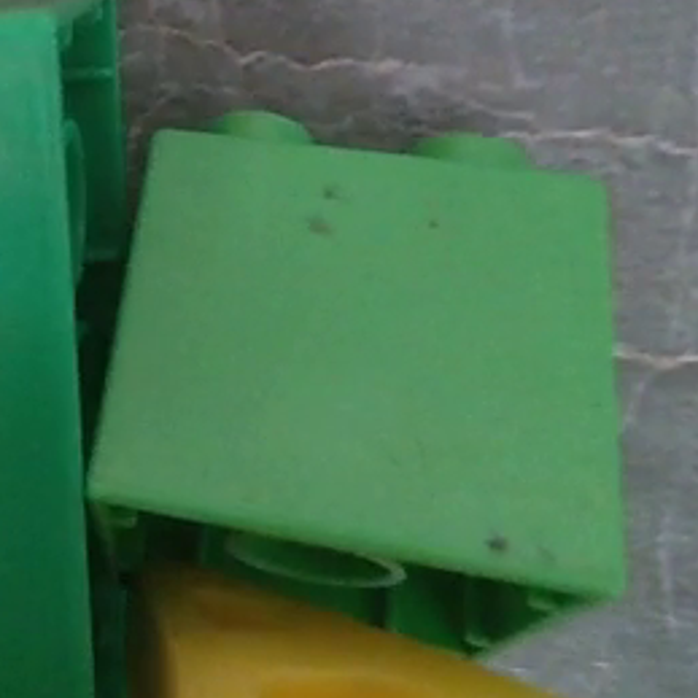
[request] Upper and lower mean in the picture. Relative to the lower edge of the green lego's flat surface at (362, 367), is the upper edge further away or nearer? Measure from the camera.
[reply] Further away.
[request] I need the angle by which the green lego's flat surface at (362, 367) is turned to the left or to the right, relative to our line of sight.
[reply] To the right by 13 degrees.
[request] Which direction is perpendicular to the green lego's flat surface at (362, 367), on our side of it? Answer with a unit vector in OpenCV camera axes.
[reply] [0.20, -0.40, -0.89]
